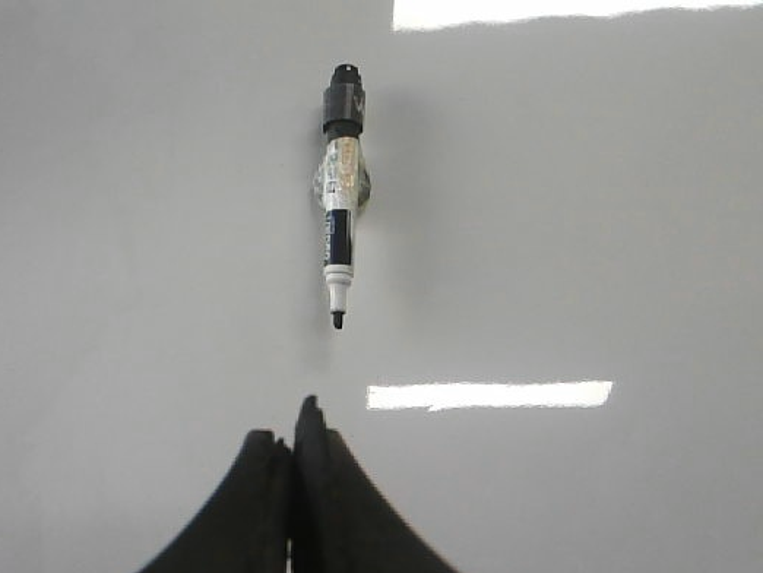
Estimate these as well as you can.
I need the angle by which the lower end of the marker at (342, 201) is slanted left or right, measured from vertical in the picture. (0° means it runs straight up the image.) Left by 2°.
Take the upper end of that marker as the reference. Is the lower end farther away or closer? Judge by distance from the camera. Closer.
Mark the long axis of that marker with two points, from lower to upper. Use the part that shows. (337, 328) and (346, 65)
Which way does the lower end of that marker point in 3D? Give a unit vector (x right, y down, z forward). [-0.02, 0.97, -0.23]
